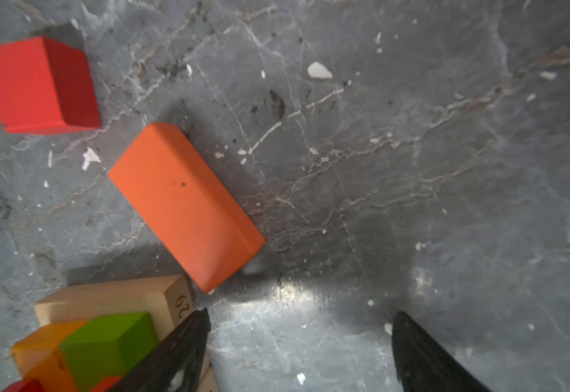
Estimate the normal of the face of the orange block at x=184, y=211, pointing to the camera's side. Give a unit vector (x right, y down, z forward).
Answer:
(-0.21, 0.20, -0.96)
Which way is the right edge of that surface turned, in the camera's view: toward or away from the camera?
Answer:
toward
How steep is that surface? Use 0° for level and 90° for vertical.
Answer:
0°
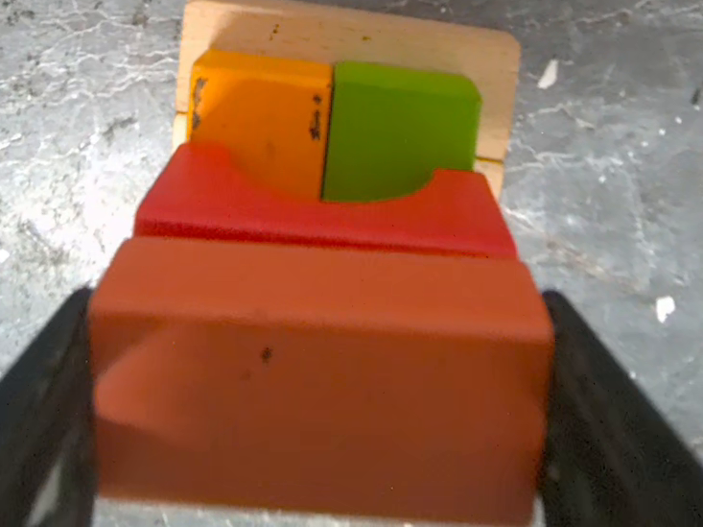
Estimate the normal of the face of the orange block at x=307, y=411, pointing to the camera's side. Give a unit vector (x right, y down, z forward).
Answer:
(0.00, 0.51, -0.86)
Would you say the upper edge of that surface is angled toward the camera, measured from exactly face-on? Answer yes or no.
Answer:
yes
